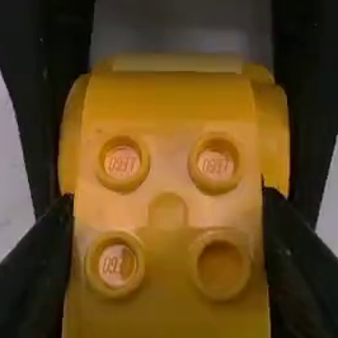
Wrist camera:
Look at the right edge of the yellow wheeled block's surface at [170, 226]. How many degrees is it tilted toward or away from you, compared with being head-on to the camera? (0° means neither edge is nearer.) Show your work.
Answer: Normal (right, down, forward): (-0.05, -0.20, -0.98)
Result: 3 degrees toward.
